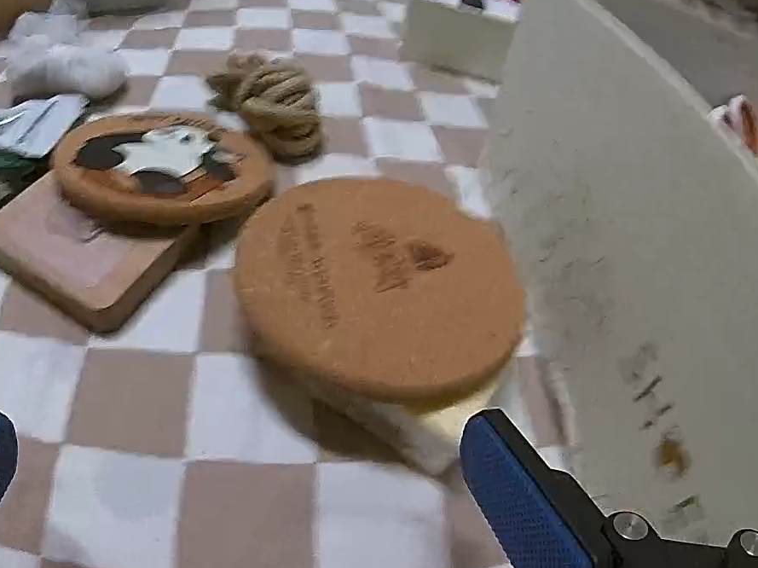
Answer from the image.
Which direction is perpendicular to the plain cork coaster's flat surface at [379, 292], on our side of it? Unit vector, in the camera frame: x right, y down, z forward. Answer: [0.19, -0.67, -0.72]
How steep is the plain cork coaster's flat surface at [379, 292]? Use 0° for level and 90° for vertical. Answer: 2 degrees
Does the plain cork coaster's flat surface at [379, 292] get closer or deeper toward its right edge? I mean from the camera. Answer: deeper
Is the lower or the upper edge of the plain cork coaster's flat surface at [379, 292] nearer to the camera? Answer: lower
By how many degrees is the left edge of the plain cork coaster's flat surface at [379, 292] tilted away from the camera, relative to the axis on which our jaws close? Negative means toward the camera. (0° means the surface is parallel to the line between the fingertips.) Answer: 0
